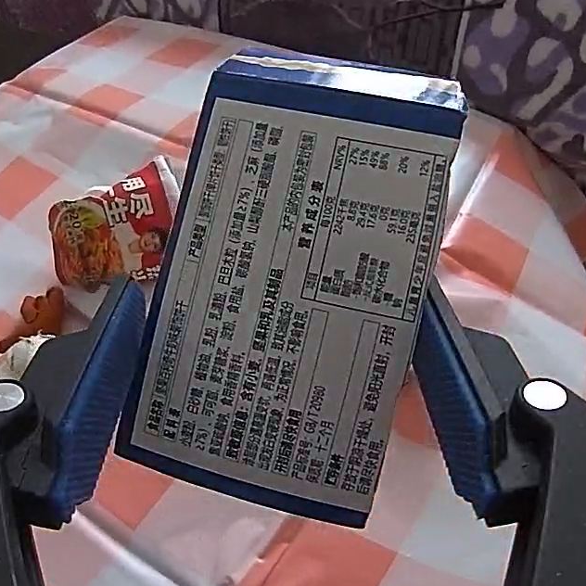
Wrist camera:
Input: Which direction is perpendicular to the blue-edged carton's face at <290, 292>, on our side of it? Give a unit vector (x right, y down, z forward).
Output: x=-0.18, y=0.00, z=-0.98
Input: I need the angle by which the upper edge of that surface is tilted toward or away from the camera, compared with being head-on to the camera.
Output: 0°.
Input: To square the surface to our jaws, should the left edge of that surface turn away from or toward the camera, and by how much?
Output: Turn it 12° toward the camera.
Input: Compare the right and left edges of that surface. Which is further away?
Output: Left.
